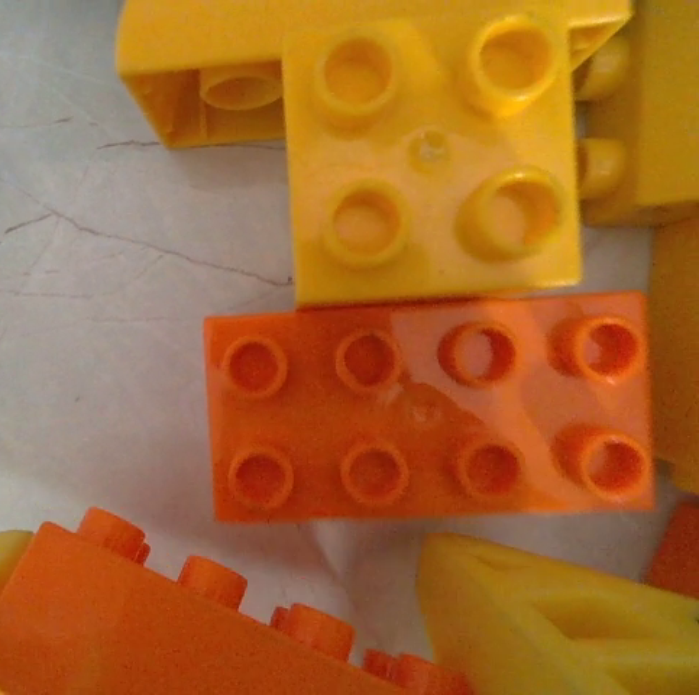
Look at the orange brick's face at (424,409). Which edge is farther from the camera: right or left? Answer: The right edge.
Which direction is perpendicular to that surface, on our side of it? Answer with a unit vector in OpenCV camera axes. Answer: x=0.13, y=0.01, z=-0.99
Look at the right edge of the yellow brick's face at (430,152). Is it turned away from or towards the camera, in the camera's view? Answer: Away from the camera.
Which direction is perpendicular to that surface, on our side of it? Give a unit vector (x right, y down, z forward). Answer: x=0.12, y=0.02, z=-0.99
